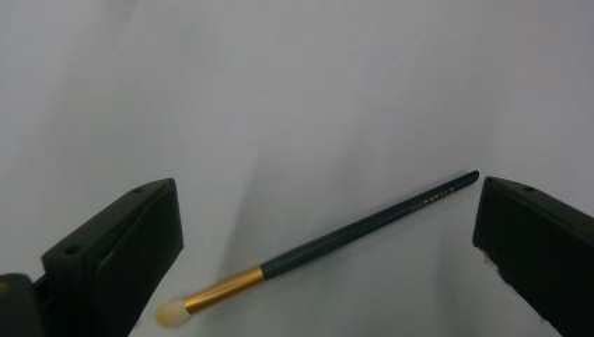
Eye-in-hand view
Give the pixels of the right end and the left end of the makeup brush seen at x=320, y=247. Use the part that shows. x=479, y=174 and x=156, y=320
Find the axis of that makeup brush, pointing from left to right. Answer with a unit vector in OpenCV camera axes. x=0.92, y=-0.39, z=0.08
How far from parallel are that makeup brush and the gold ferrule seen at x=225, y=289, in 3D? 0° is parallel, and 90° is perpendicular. 5°
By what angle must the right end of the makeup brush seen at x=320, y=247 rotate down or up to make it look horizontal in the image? turn it down by 24°
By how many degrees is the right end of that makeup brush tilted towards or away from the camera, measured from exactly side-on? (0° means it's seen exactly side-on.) away by 4°
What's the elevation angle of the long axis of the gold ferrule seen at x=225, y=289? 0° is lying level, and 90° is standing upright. 5°
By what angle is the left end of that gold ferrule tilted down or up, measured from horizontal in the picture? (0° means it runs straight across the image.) down by 25°
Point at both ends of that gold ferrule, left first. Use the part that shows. x=186, y=308 and x=262, y=272
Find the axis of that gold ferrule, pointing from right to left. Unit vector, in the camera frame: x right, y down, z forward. x=-0.90, y=0.43, z=0.00
